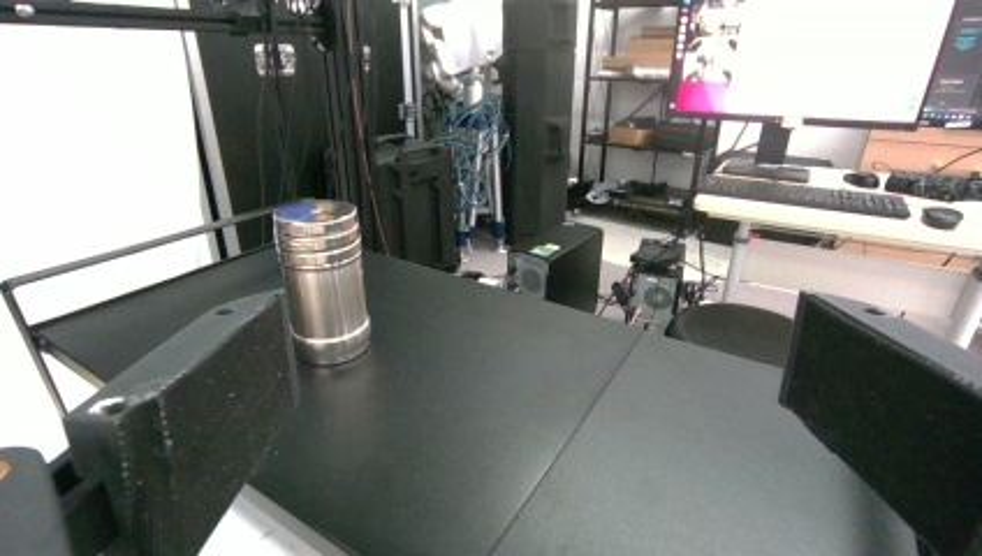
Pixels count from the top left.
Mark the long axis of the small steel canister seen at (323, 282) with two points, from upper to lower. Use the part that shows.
(308, 199) and (339, 363)
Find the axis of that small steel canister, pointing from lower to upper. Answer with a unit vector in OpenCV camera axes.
[-0.03, -0.91, -0.42]
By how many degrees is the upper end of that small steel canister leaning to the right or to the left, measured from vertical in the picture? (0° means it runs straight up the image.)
left by 11 degrees
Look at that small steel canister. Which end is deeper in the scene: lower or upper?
lower
